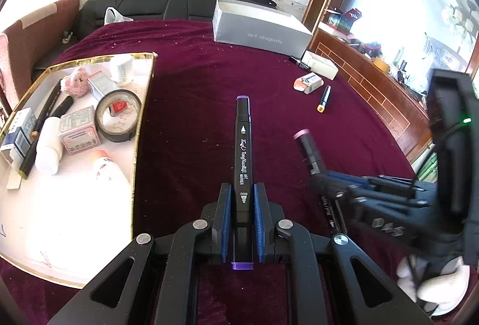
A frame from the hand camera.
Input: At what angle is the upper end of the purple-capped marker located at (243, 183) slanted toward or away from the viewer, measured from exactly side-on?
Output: away by 31 deg
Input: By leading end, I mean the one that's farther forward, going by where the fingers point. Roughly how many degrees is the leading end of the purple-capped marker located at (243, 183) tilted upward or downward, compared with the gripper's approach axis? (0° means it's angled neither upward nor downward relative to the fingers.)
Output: up by 38 deg
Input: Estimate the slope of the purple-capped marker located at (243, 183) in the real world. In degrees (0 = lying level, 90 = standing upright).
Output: 6 deg
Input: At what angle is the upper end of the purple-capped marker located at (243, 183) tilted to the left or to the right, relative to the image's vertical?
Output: 0 deg
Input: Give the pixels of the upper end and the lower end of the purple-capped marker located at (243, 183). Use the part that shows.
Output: (242, 95) and (243, 269)
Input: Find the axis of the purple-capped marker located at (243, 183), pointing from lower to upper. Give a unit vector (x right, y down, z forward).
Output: (0.00, -0.86, 0.51)
